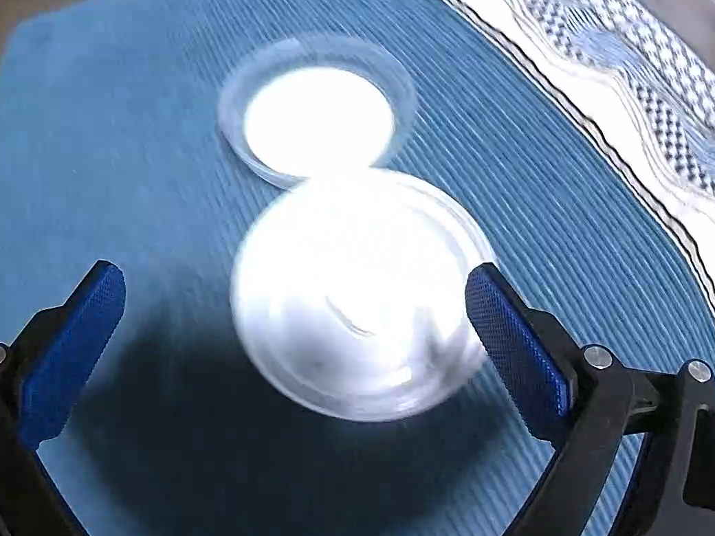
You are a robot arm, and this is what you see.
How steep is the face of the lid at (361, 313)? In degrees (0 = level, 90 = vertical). 3°
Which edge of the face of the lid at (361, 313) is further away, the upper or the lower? upper
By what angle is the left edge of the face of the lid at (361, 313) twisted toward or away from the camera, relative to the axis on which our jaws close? 6° away
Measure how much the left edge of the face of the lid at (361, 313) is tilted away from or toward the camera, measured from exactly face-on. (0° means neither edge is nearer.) 3° toward
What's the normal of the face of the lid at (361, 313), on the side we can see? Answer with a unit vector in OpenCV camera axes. (0.04, -0.29, -0.96)
